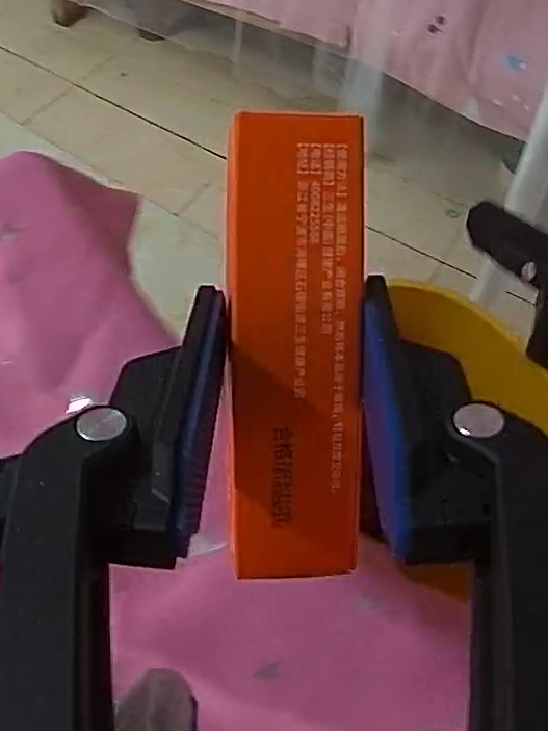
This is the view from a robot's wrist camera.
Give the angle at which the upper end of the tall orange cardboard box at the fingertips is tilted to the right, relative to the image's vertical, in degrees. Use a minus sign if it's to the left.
-1
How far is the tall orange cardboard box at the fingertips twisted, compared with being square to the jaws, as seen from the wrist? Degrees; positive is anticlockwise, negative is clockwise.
1
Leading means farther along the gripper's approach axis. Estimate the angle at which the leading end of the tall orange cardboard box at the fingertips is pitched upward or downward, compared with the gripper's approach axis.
Up by 65 degrees
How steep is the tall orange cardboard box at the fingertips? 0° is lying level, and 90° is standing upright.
37 degrees
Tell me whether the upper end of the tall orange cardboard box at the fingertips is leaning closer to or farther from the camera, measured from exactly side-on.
Closer
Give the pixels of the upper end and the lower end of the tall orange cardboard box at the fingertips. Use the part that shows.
(296,110) and (300,580)
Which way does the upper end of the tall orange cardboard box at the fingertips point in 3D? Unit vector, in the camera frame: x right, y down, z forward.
[-0.01, -0.98, -0.18]
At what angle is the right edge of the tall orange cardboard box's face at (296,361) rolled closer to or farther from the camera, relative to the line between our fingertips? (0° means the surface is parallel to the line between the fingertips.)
Farther by 7 degrees
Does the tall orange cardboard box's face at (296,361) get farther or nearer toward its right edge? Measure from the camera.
Farther
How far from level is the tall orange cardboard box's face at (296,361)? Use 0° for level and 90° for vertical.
39 degrees
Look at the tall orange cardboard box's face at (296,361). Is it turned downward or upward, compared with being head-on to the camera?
Down
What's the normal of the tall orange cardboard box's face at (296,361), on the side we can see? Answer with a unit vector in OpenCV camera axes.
[0.10, 0.20, -0.97]
